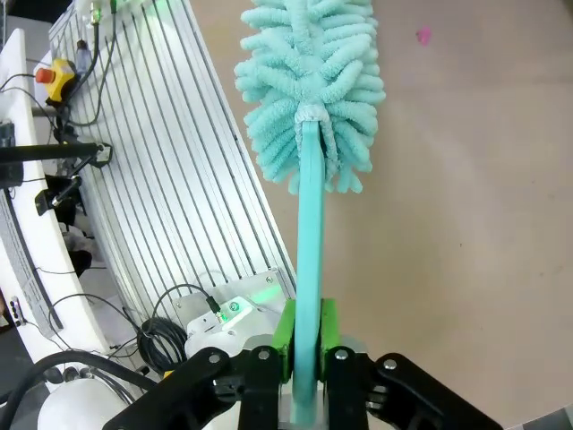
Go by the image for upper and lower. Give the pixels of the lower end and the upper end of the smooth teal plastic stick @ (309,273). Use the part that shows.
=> (301,424) and (313,122)
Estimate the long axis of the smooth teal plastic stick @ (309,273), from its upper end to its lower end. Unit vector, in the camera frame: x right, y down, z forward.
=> [-0.04, 0.99, -0.15]
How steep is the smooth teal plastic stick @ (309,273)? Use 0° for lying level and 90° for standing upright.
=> 19°
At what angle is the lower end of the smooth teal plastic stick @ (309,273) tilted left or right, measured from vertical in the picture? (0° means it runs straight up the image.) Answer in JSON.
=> {"direction": "left", "degrees": 2}
